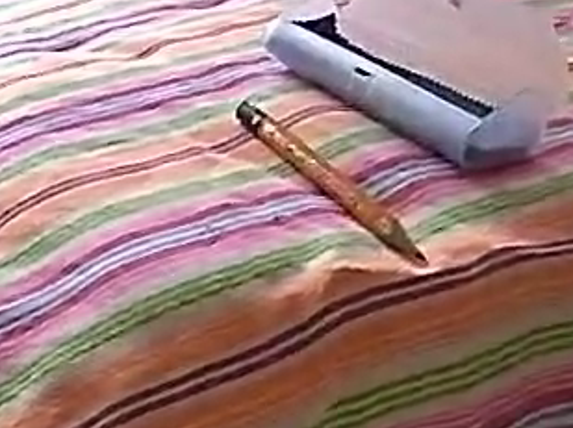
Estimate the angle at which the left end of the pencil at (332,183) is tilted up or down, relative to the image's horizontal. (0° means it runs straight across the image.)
39 degrees up
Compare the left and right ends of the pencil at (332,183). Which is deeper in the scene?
left
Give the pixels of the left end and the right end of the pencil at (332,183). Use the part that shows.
(235,108) and (426,263)
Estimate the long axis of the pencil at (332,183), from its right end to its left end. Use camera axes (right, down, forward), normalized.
[-0.51, -0.42, 0.75]
